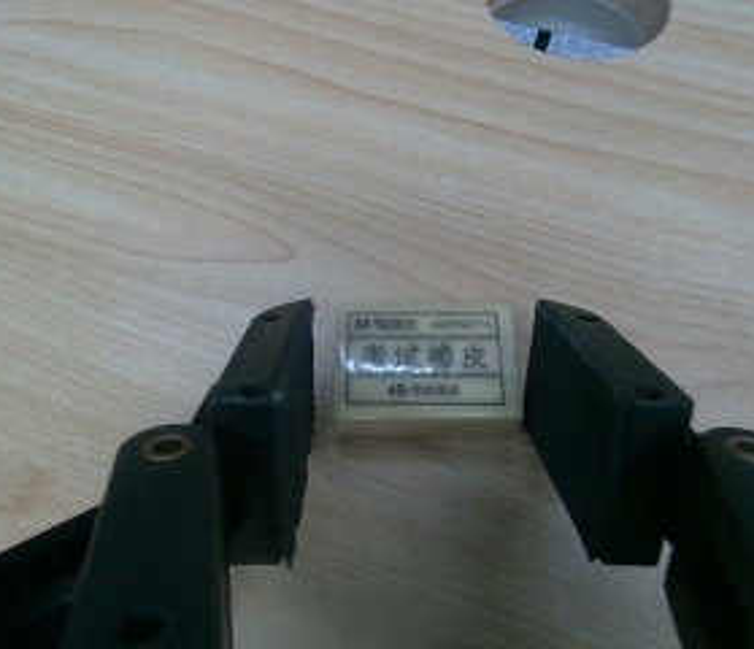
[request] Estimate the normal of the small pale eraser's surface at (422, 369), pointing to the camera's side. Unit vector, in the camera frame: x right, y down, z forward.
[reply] (-0.02, -0.35, -0.94)
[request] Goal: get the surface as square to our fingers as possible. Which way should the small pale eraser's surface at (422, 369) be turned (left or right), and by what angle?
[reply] turn it right by 4 degrees
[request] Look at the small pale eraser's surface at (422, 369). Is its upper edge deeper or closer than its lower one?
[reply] deeper
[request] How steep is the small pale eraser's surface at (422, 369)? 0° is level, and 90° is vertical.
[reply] 5 degrees
